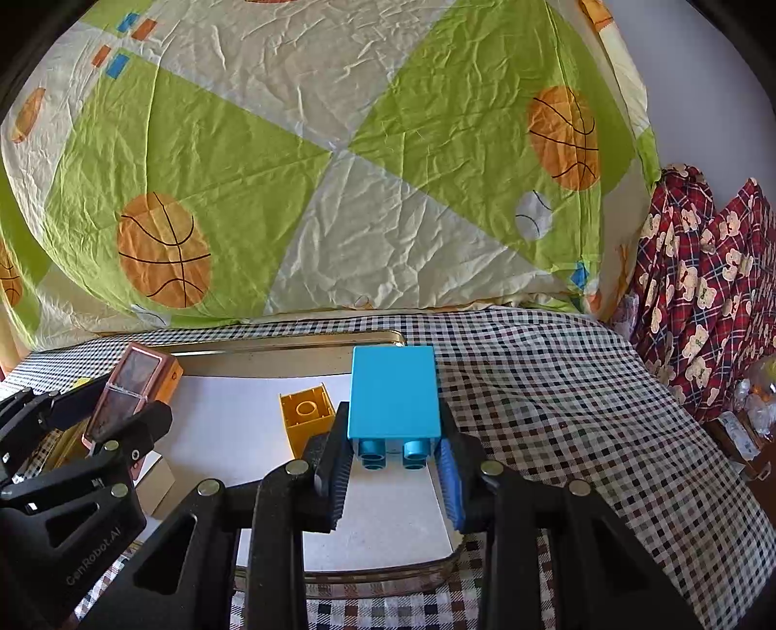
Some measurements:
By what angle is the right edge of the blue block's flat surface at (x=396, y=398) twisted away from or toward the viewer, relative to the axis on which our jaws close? 0 degrees.
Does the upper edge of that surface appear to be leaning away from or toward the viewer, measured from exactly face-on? Away from the viewer.
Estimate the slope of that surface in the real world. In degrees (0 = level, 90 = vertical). 21 degrees.
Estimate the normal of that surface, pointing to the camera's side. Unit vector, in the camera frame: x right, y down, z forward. x=-0.01, y=-0.68, z=-0.73
